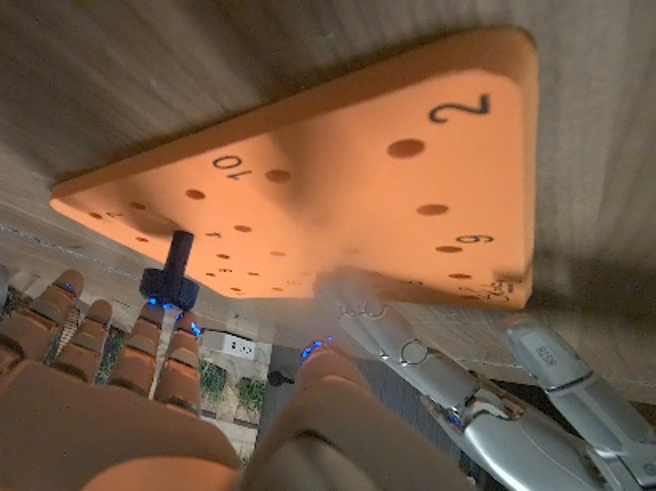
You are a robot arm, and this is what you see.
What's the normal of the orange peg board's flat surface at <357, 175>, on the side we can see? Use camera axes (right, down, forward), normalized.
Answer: [-0.08, 0.94, -0.33]
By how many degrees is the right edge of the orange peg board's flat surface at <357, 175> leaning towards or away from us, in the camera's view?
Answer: 4° towards us
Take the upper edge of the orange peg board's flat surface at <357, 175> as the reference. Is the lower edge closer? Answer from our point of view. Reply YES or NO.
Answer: NO
